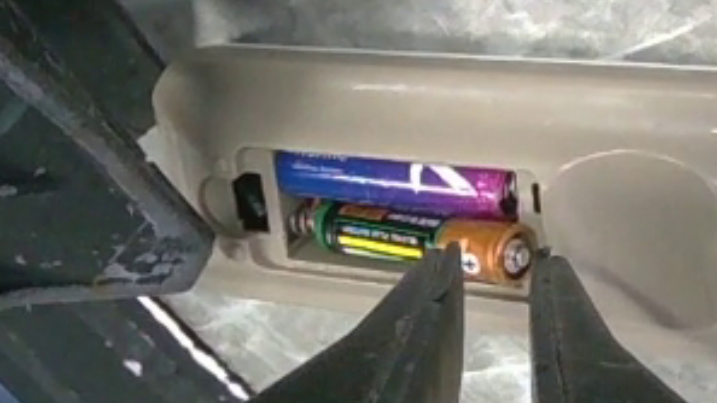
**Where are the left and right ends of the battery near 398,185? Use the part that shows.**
274,173 and 519,196

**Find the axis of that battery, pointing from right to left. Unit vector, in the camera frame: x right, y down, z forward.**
[-0.87, -0.09, 0.48]

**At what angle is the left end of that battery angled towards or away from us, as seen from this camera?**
Away from us by 27°.

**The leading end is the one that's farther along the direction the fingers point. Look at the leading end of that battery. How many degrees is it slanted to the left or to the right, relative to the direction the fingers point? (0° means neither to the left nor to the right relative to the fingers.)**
To the left by 74°.

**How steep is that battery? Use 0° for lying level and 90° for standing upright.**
0°.

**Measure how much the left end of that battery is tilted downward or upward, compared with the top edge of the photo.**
Upward by 5°.

